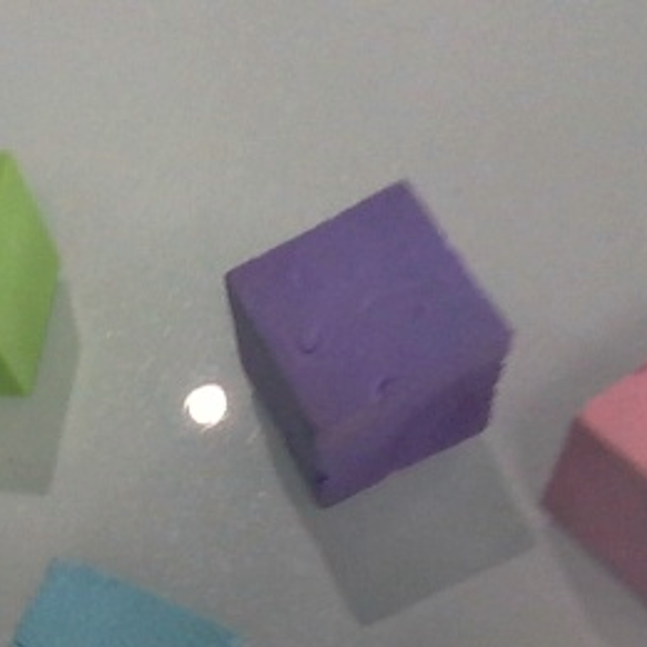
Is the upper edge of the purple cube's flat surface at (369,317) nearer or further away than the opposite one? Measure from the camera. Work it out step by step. Normal (right, down, forward): [-0.06, -0.48, -0.88]
Result: Further away
